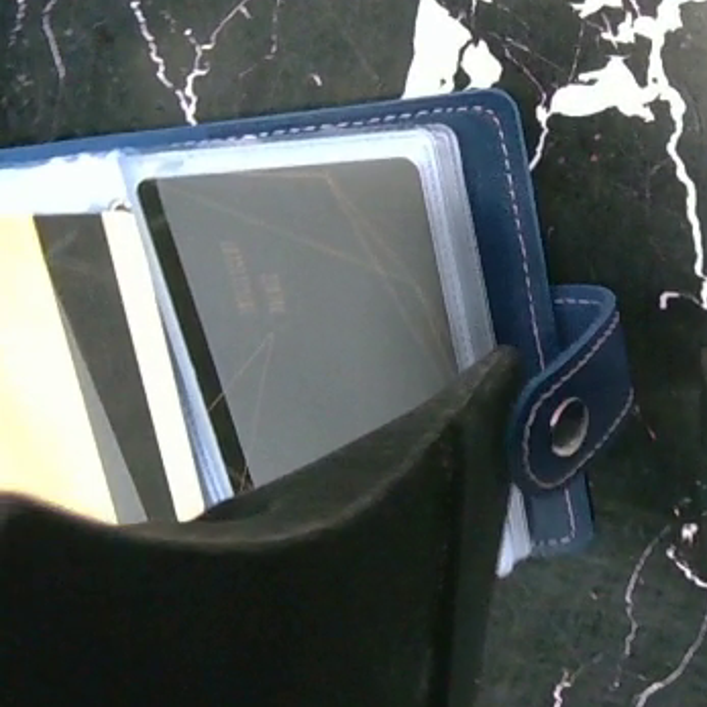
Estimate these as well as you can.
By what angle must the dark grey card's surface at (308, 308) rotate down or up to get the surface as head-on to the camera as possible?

turn it 23 deg up

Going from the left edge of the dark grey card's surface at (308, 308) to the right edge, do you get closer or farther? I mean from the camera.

closer

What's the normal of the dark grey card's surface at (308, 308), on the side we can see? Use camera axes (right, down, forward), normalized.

x=-0.30, y=0.41, z=-0.86

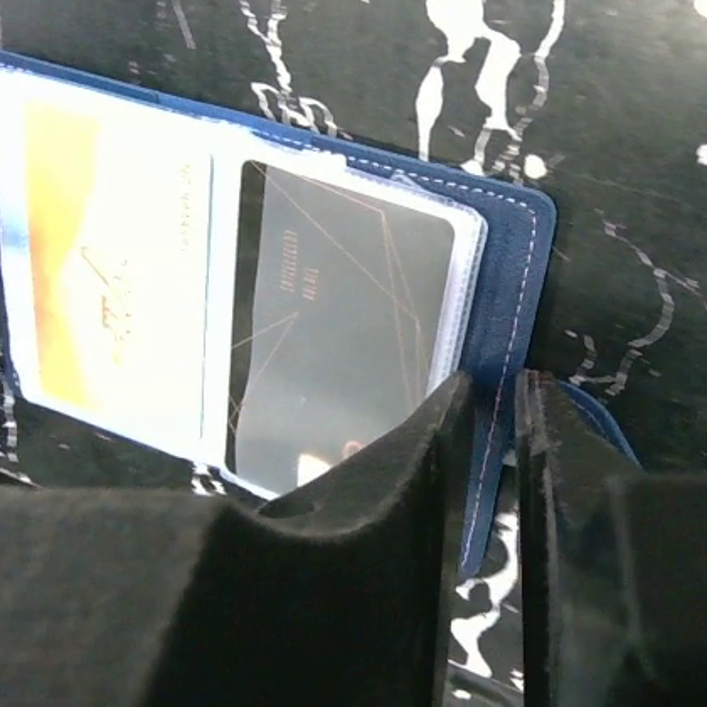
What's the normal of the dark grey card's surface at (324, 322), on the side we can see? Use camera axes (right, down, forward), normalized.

x=-0.49, y=0.34, z=-0.80

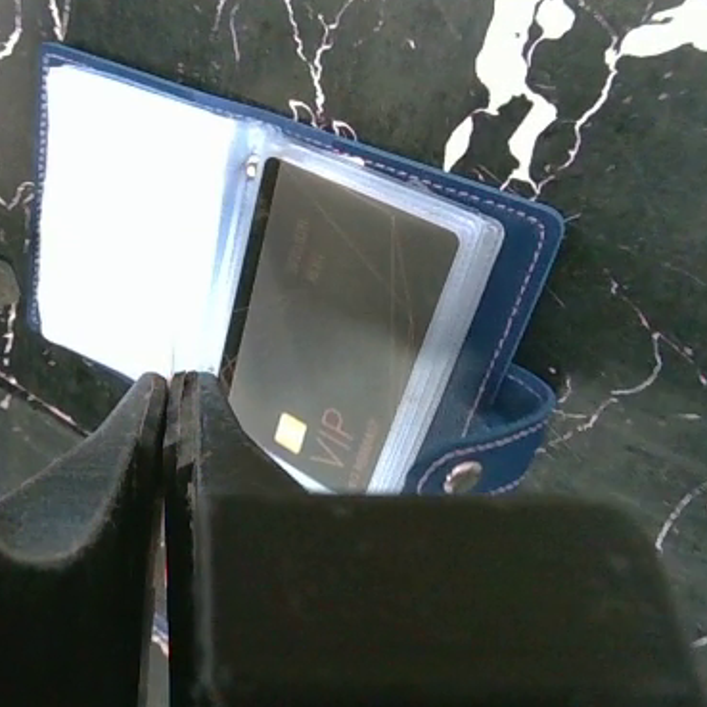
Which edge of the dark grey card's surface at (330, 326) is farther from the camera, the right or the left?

the left edge

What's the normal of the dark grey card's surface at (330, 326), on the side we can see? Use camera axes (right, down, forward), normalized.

x=-0.39, y=0.33, z=-0.86

